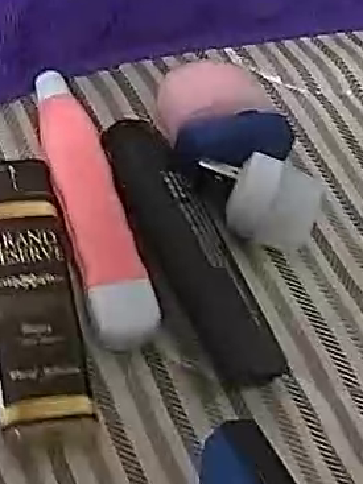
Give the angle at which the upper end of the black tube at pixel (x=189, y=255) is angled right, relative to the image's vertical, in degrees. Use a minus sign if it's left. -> -28
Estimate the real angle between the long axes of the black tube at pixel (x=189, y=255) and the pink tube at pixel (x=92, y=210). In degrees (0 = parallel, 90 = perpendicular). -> 11 degrees
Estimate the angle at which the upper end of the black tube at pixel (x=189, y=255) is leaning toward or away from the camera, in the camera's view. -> 20 degrees away
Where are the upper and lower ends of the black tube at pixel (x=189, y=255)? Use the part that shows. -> (x=115, y=123) and (x=259, y=389)
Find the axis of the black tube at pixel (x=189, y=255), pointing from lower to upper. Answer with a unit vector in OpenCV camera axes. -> [-0.45, -0.82, 0.35]
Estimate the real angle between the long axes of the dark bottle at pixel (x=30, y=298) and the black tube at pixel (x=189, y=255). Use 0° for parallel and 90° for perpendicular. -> 14 degrees
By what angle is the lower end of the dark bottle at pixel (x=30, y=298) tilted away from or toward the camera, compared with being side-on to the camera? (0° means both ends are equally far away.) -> 29 degrees toward
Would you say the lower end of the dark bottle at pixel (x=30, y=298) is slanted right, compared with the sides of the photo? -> yes
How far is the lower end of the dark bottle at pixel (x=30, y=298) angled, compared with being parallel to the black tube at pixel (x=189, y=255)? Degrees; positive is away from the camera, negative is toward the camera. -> -7
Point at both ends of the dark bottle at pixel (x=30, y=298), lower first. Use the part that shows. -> (x=55, y=437) and (x=4, y=158)
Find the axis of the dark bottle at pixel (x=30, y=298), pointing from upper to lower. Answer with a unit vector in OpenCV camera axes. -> [0.26, 0.83, -0.49]
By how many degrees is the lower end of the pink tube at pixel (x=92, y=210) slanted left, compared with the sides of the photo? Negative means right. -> -18
